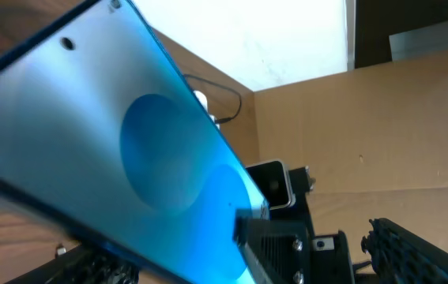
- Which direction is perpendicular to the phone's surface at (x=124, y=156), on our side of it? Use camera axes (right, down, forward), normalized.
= x=0.89, y=-0.19, z=-0.42
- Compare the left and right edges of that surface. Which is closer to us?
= The left edge.
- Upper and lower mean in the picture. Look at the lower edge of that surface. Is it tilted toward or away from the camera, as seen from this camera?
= Toward the camera.
